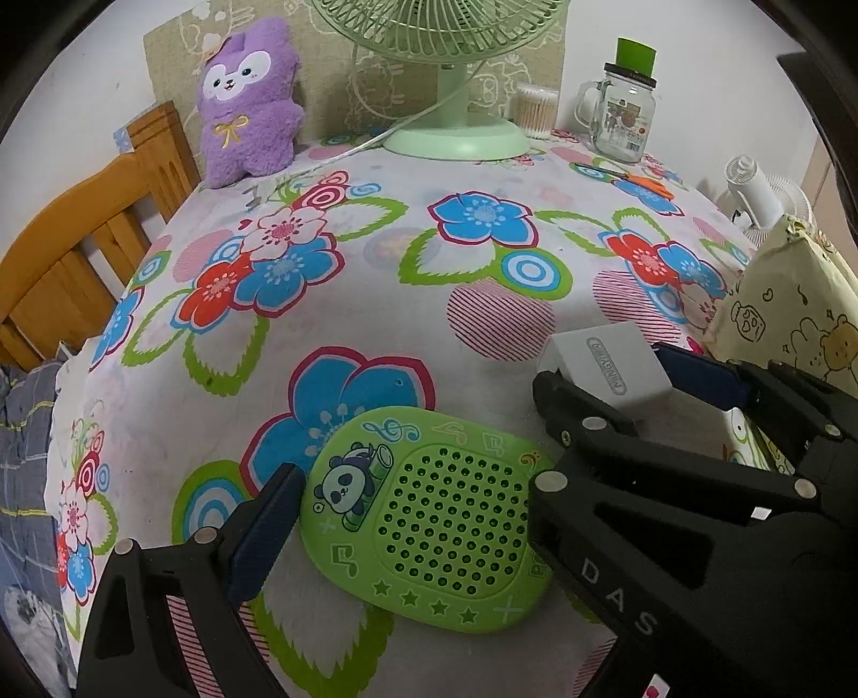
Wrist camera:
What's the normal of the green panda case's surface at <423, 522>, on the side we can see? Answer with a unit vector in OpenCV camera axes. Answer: [-0.02, -0.63, -0.78]
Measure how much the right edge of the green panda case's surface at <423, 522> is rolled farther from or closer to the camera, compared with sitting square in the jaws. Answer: Closer to the camera by 1°
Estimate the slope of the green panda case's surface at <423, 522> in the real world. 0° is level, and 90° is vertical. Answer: 1°
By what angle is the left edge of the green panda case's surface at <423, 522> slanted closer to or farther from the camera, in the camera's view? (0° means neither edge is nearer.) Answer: Farther from the camera by 2°
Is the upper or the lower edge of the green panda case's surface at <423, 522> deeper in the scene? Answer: The upper edge
